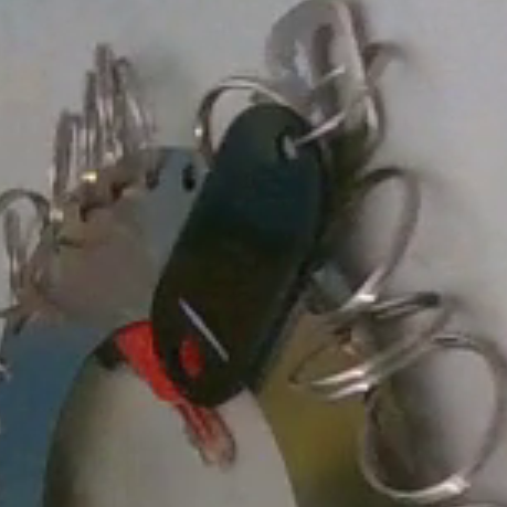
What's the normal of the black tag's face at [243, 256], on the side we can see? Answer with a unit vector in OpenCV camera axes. x=-0.78, y=0.04, z=-0.62
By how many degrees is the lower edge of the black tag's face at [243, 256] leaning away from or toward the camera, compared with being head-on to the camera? away by 4 deg
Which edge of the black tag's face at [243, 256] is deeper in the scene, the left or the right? left
